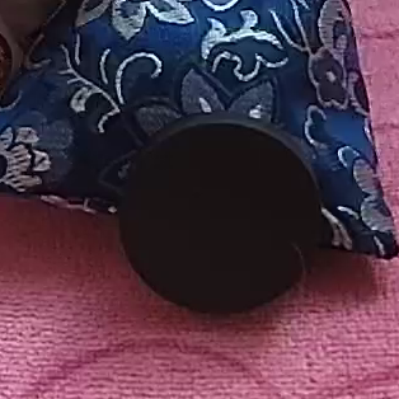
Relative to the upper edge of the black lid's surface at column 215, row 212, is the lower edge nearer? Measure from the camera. No.
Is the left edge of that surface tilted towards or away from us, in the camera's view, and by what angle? Away by 1°.
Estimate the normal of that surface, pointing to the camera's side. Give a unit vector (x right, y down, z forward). [-0.03, 0.38, -0.93]
